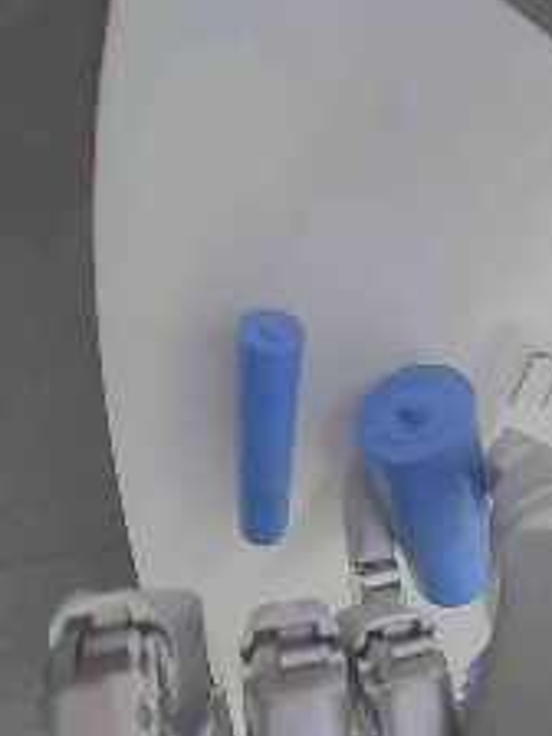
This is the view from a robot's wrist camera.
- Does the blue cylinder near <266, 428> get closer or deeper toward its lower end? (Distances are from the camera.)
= deeper
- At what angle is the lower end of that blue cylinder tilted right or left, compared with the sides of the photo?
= left by 3 degrees
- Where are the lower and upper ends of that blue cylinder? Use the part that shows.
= <263, 543> and <275, 312>
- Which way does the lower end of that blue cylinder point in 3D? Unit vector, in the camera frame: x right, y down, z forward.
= x=-0.08, y=0.85, z=0.52
